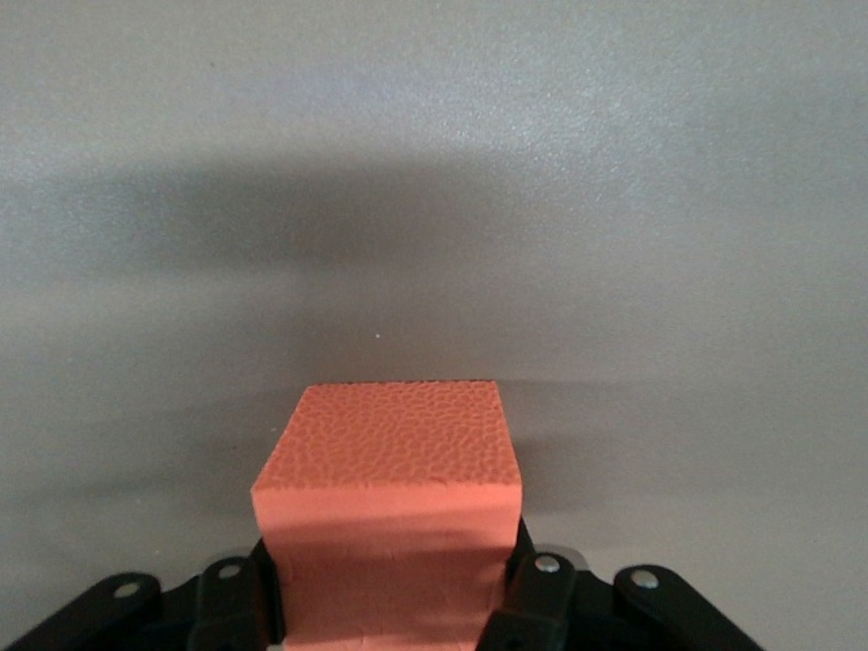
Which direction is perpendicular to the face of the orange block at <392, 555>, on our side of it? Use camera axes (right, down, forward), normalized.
(0.03, 0.33, -0.94)

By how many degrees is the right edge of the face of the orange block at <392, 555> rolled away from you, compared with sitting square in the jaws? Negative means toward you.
1

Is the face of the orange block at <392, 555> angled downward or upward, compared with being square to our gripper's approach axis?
down

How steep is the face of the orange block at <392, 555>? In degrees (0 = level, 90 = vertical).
3°

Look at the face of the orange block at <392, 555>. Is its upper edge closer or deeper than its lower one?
closer

